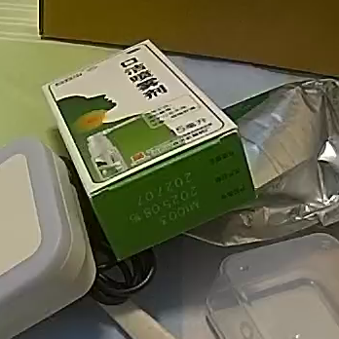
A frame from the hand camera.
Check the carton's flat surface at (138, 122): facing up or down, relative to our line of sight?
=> up
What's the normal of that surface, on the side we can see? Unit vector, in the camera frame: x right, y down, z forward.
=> x=-0.20, y=-0.78, z=-0.59
